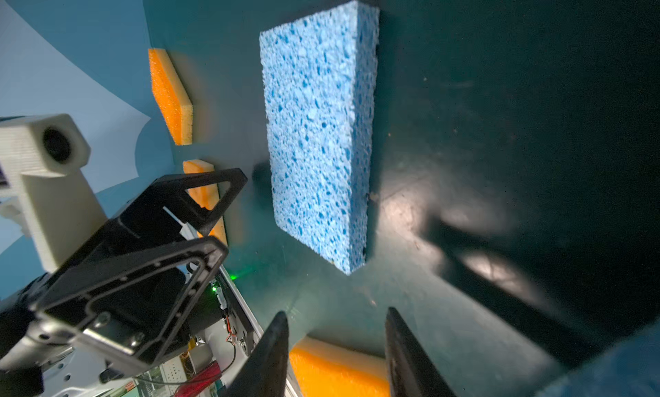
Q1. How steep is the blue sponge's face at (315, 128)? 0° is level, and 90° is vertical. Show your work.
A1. Normal (right, down, forward): [-0.71, 0.25, -0.66]
Up: [-0.72, 0.26, -0.64]
Result: 1°

